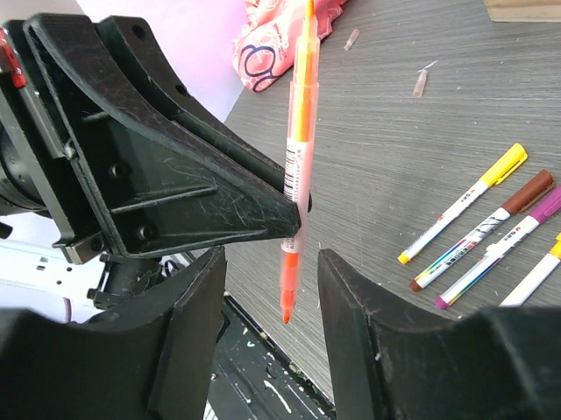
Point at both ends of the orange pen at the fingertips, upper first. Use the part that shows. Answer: (310,0) and (289,322)
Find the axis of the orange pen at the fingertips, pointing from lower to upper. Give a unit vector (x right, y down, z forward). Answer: x=0.03, y=-0.88, z=-0.47
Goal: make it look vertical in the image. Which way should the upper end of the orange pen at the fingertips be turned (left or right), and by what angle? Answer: turn it 4° left
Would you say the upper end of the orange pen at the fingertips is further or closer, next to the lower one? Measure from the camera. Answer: closer
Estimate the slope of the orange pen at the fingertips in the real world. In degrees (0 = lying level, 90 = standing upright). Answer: 39°
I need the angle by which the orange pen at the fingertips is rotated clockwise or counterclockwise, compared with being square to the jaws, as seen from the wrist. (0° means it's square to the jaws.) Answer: 2° clockwise
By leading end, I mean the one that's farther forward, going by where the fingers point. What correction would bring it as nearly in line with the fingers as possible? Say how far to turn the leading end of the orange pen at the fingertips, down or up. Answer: turn it 69° down
